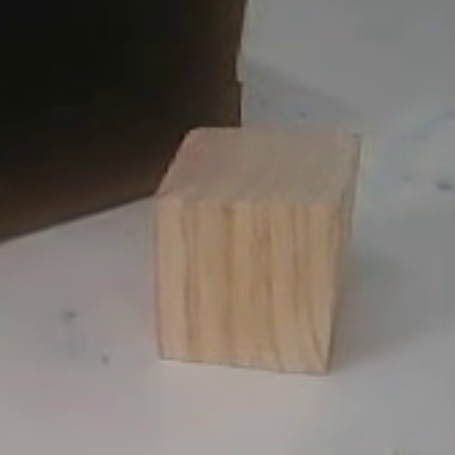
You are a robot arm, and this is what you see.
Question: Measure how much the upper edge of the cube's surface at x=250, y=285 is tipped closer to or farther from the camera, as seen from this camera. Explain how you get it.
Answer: Normal (right, down, forward): x=-0.16, y=0.37, z=-0.92
Result: closer to the camera by 24 degrees

